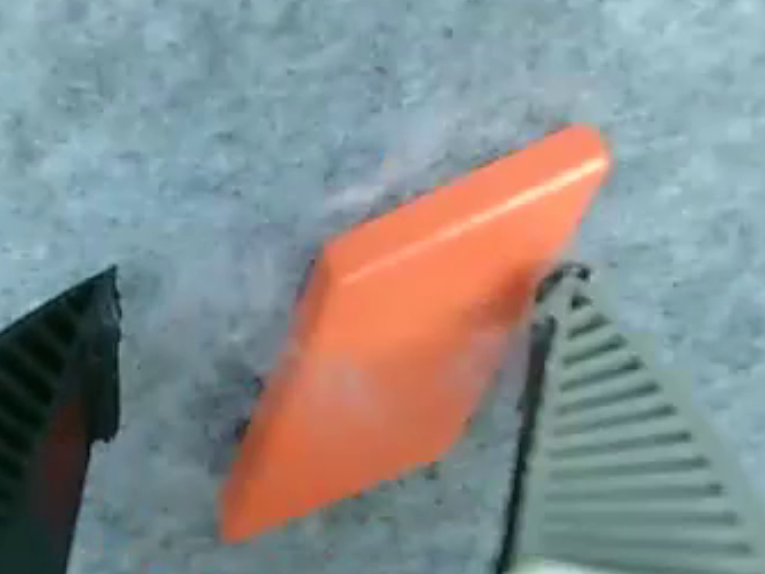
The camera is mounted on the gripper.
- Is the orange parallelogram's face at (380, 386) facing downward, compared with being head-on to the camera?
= yep
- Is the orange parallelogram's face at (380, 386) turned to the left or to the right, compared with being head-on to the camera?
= to the right
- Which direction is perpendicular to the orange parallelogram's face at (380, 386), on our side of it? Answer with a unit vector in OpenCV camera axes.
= [0.22, 0.68, -0.70]
